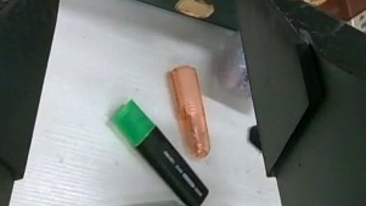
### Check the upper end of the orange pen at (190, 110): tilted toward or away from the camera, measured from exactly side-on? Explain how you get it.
Ends: upper (180, 66); lower (201, 158)
Axis, lower to upper (right, down, forward): [-0.22, -0.96, 0.18]
Result: away

